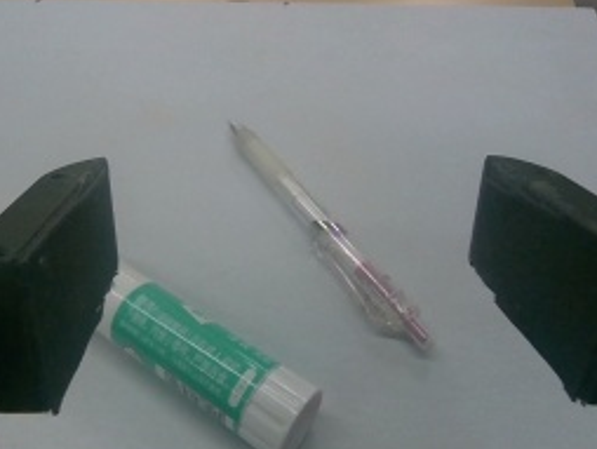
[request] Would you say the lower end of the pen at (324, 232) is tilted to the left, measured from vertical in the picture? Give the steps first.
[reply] Ends: lower (423, 349); upper (232, 122)
Result: Nope.
